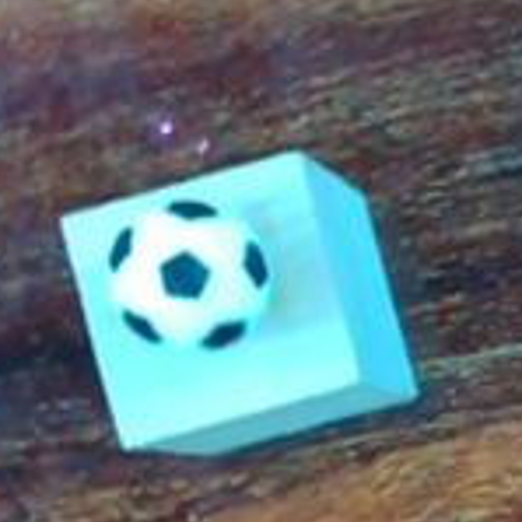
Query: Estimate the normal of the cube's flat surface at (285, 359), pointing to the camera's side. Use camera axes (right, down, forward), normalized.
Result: [-0.26, -0.13, -0.96]
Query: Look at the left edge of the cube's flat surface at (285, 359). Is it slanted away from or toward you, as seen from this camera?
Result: away
